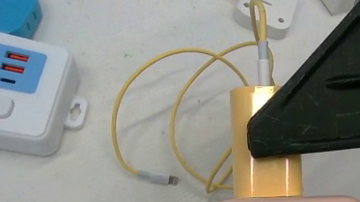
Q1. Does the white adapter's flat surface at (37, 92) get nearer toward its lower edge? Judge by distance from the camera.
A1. yes

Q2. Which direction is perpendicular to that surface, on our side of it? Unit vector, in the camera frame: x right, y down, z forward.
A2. x=0.08, y=-0.53, z=-0.84

